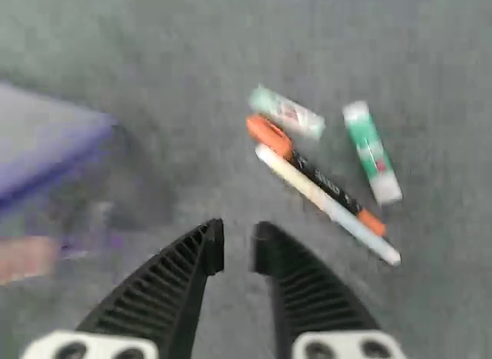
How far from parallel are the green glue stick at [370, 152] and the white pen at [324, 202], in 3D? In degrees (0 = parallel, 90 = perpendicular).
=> 30 deg
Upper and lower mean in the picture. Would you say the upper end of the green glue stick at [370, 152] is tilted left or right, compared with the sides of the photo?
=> left
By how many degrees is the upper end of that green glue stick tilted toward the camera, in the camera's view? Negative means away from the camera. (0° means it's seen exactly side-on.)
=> -4
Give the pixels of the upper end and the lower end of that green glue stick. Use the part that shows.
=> [349, 104] and [392, 202]
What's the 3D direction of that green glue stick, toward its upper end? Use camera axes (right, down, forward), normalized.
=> (-0.35, -0.93, 0.12)
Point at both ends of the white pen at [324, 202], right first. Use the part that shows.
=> [399, 263] and [256, 147]
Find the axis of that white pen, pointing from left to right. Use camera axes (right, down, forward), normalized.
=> (0.77, 0.64, -0.04)
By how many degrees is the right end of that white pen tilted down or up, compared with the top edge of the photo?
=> 39 deg down
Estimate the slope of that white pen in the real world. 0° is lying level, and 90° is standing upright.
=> 1 deg
